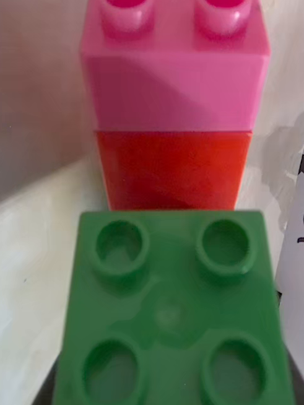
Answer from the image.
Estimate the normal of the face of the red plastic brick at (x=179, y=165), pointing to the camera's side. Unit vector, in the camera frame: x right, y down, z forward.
(-0.01, 0.83, -0.56)

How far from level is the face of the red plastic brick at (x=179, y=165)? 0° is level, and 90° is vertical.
59 degrees

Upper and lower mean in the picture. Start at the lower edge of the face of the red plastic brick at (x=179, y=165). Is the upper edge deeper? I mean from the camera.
no

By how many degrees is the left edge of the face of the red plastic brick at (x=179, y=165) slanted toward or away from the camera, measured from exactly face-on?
toward by 3 degrees

